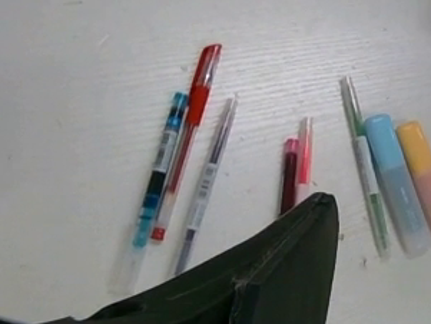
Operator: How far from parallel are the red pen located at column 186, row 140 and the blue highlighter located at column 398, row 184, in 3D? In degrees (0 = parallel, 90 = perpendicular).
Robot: 33 deg
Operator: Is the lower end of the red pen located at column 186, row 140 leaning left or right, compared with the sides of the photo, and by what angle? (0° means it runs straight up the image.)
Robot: left by 16 deg
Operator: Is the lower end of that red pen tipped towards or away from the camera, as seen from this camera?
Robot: towards
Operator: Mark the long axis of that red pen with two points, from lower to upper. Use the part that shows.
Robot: column 157, row 241 and column 214, row 43
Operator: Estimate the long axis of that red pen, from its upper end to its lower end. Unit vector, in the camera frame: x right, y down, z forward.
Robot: [-0.24, 0.95, -0.19]
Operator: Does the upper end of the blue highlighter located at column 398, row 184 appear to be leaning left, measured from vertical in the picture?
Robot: yes
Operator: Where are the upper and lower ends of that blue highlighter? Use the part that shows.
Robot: column 375, row 115 and column 421, row 255
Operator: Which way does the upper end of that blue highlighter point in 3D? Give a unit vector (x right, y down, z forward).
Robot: [-0.31, -0.95, 0.03]
